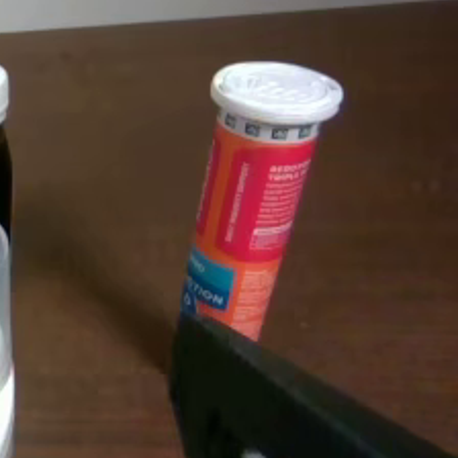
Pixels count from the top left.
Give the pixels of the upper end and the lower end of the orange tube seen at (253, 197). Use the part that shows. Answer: (287, 63) and (219, 328)
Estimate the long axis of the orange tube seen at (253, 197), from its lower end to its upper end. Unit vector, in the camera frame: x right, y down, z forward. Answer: [0.18, -0.75, -0.64]
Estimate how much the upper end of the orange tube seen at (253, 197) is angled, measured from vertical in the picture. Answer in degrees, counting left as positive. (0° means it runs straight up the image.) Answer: -14
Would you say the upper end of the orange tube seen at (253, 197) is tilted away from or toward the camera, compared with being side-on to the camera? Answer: toward the camera
